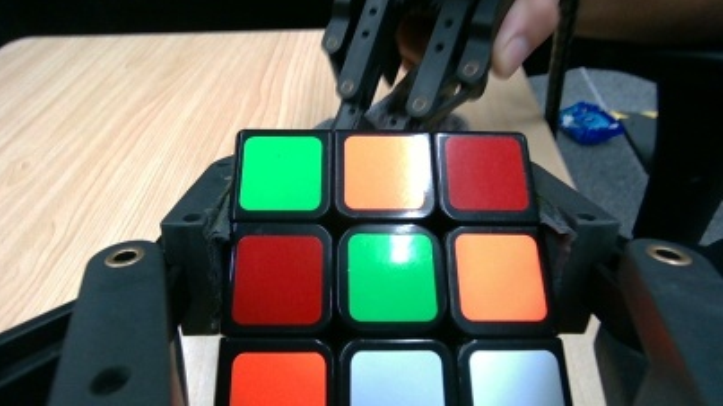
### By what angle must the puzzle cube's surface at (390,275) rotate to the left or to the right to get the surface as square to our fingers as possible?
turn it 2 deg right

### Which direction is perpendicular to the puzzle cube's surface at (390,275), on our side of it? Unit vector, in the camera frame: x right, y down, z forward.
[0.02, -0.27, -0.96]

